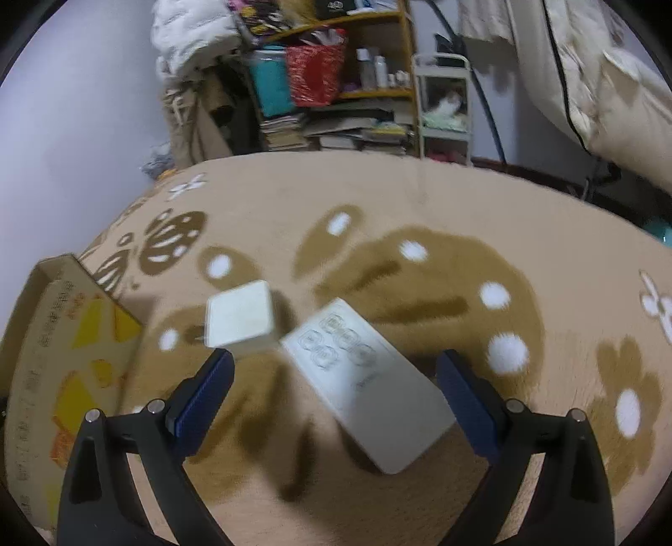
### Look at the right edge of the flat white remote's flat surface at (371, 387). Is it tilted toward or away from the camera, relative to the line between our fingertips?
Toward.

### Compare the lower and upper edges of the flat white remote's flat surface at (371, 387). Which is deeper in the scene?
Upper.

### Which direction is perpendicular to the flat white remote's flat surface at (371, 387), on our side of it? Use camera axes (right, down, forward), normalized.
[-0.26, -0.65, -0.72]

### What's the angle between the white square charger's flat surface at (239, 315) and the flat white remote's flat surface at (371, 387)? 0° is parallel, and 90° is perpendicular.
5 degrees.

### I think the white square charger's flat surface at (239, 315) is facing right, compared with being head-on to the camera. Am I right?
No.

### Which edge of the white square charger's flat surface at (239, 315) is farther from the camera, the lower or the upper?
Upper.

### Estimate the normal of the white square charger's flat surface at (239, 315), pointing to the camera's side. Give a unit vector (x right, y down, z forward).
[-0.17, -0.64, -0.75]

